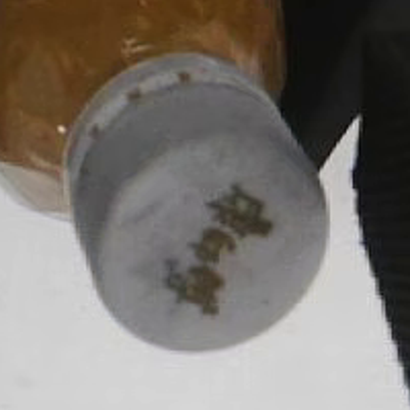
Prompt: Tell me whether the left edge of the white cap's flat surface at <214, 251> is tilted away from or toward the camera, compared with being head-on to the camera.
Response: toward

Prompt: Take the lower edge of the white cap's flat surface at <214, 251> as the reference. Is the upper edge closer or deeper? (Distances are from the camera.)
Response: closer

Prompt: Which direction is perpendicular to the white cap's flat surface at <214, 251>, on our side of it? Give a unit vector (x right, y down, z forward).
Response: (0.27, 0.47, -0.84)

